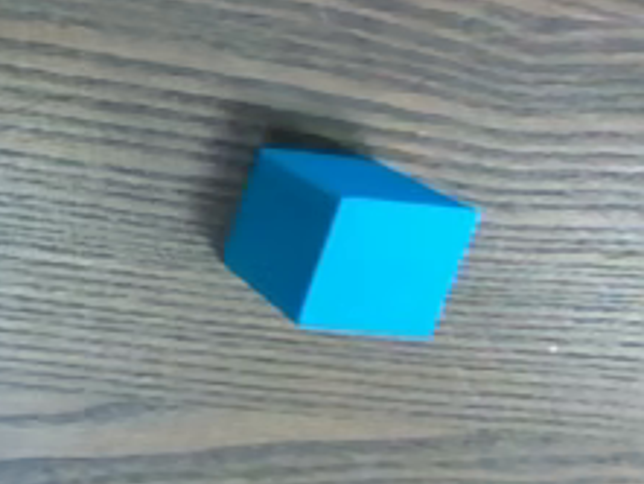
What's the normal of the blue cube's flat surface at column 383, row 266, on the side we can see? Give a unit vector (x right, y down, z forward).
[0.53, 0.37, -0.76]
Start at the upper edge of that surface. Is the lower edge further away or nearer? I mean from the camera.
Further away.
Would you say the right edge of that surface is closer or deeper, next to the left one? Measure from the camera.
Deeper.
